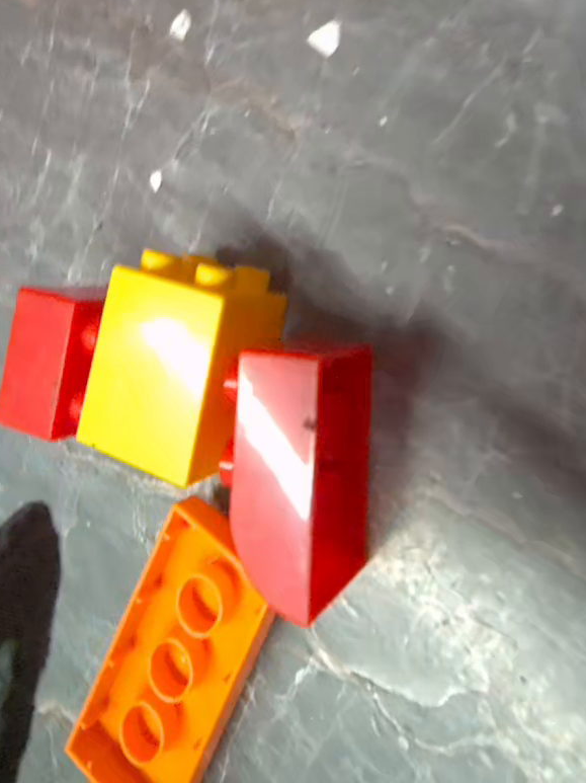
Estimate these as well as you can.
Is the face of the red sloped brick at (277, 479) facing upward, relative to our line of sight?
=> no
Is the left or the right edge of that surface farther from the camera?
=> left
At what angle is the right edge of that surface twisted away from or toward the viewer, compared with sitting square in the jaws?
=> 22 degrees toward
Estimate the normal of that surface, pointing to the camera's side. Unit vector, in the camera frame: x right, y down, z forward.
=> [-0.42, 0.13, -0.90]
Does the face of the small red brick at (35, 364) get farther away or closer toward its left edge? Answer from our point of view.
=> farther away
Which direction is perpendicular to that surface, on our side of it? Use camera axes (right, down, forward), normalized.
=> [-0.43, 0.12, -0.89]
